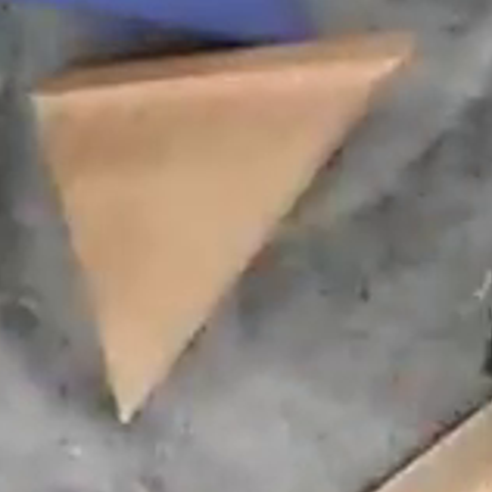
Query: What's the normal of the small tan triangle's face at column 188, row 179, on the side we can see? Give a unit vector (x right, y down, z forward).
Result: [-0.08, 0.48, -0.87]
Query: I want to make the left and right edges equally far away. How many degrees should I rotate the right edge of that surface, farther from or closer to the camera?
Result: Turn it farther from the camera by 7°
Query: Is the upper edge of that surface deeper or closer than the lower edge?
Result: Closer
